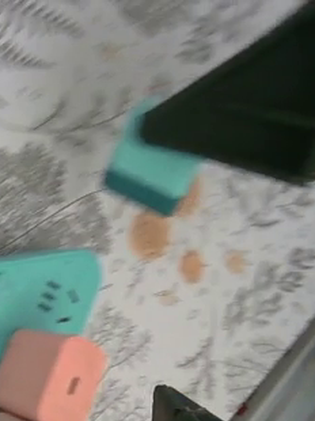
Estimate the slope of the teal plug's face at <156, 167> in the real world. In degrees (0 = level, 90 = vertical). 33 degrees.
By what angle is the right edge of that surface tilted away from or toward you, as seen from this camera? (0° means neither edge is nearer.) 6 degrees away.
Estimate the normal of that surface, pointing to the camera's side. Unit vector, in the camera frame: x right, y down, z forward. x=0.11, y=0.04, z=-0.99
